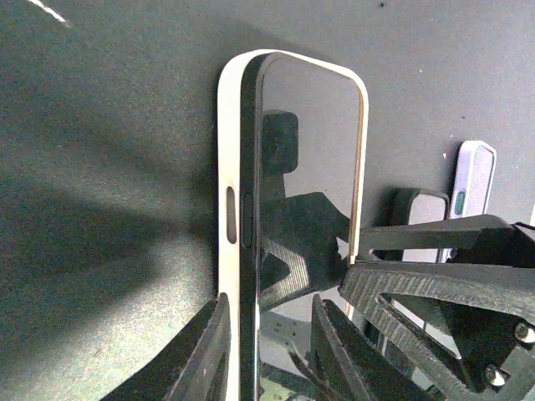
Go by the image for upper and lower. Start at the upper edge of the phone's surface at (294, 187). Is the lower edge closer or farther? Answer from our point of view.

Farther.

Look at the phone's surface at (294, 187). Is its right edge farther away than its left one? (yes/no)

Yes.

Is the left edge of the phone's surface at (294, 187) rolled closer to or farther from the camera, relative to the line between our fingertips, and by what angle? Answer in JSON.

{"direction": "closer", "degrees": 48}

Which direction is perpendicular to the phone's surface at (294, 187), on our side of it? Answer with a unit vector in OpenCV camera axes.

x=0.73, y=0.12, z=-0.67

